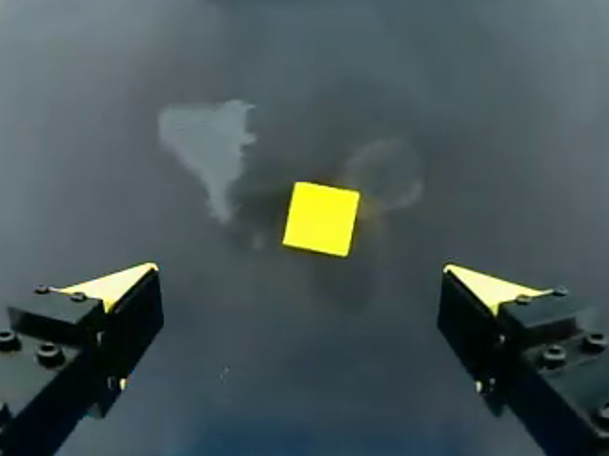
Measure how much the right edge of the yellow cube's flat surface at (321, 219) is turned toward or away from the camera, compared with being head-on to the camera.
4° toward.
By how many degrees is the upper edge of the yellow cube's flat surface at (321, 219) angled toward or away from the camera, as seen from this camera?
1° toward.
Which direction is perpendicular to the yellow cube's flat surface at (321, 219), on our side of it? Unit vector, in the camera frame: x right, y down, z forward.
(-0.11, 0.03, -0.99)
